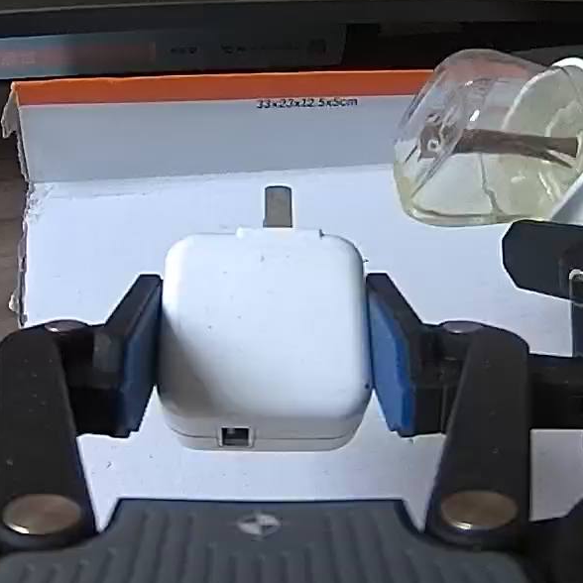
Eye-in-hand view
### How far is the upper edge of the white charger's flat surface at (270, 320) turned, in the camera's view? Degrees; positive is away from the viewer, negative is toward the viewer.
25

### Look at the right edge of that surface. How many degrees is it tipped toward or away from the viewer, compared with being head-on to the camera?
0 degrees.

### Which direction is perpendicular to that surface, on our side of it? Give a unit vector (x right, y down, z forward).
[0.02, -0.46, -0.89]

